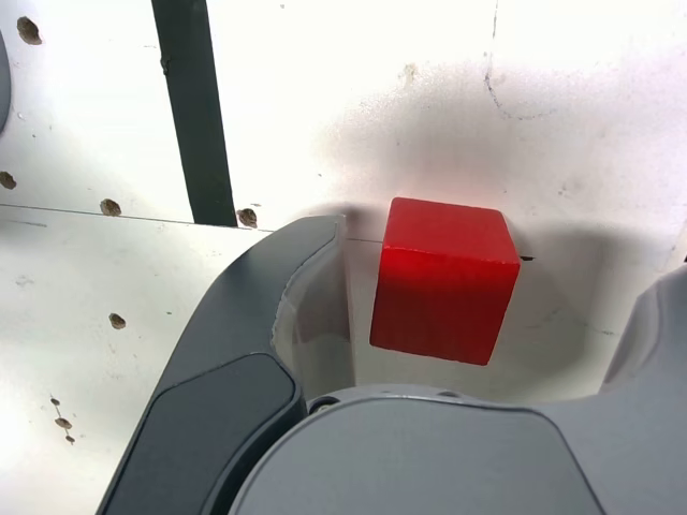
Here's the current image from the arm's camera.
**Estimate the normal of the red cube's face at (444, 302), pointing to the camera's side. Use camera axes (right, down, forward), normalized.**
[-0.21, 0.44, -0.87]

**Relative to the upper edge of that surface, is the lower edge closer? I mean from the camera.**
no

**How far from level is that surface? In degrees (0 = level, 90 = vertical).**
2°

